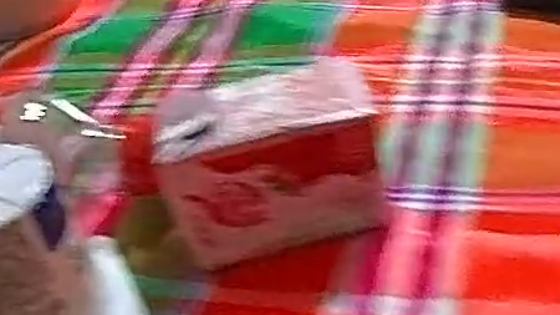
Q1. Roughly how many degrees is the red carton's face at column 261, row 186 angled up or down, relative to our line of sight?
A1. 36 degrees down

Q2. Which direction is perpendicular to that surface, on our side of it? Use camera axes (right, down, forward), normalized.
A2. (0.18, 0.56, -0.81)

